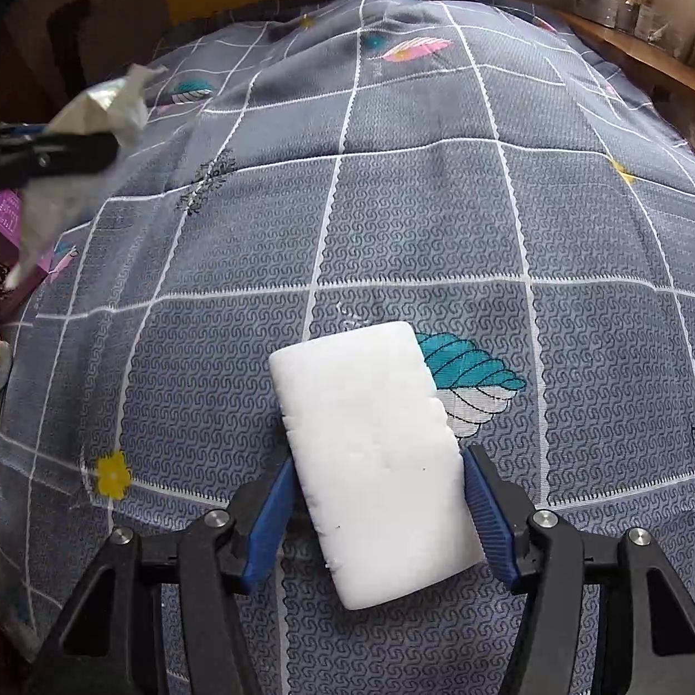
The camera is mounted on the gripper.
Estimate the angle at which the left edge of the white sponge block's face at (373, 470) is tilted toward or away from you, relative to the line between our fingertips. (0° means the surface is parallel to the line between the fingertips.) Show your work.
Normal (right, down, forward): [0.04, -0.34, -0.94]
Line between the fingertips: [1.00, 0.00, -0.09]
Result: 7 degrees toward me
